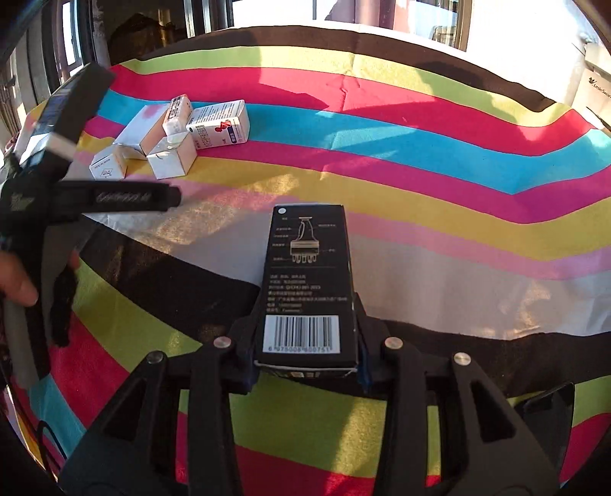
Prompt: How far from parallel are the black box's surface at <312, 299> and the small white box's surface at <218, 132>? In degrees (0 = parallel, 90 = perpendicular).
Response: 76 degrees

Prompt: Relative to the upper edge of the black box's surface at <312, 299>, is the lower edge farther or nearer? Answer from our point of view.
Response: nearer

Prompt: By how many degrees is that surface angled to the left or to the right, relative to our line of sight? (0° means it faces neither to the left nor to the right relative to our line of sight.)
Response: 0 degrees

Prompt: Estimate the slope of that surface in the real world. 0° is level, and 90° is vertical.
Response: 1 degree

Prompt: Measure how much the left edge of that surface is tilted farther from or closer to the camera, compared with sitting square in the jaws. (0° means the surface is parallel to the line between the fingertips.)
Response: 1 degree farther

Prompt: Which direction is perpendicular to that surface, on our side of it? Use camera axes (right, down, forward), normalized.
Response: [-0.03, -0.60, -0.80]

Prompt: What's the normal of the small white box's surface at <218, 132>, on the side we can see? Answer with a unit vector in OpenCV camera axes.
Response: [0.06, 0.92, -0.39]

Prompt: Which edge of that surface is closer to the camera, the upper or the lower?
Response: upper

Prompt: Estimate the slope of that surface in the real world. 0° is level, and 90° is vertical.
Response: 76 degrees

